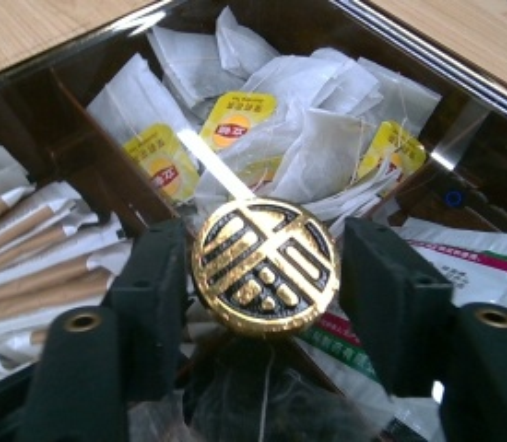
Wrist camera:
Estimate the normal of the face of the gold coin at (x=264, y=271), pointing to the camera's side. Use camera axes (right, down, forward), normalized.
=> x=0.05, y=-0.51, z=-0.86
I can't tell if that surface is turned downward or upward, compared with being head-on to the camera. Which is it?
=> Up.
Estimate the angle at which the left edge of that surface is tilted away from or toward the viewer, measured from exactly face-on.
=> Toward by 5 degrees.
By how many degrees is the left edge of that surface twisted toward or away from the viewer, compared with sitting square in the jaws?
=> 0 degrees.
